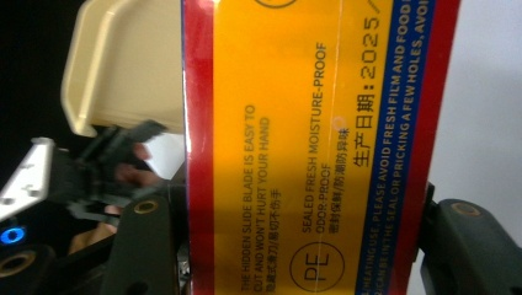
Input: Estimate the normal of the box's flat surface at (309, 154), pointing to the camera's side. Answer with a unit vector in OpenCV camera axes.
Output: (-0.01, 0.22, -0.97)
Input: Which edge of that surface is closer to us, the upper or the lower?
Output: upper
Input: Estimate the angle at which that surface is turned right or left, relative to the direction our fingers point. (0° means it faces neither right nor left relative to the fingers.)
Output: 1° left
